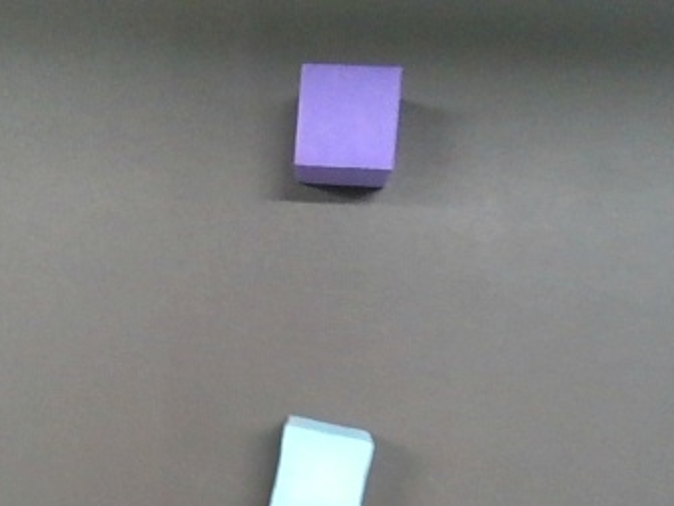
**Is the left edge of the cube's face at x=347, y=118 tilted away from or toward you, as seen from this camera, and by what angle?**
Toward by 2°

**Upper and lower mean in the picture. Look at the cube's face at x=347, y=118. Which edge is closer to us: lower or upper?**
Lower

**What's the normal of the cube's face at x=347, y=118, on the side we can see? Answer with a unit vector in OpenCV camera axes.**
(0.03, -0.10, -0.99)

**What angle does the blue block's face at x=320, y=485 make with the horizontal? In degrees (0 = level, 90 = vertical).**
3°

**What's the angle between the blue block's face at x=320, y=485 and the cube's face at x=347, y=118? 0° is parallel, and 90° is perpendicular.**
2°

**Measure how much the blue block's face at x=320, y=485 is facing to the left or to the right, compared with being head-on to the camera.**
Left by 1°

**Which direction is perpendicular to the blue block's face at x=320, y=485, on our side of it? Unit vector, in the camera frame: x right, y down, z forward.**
(0.01, -0.06, -1.00)

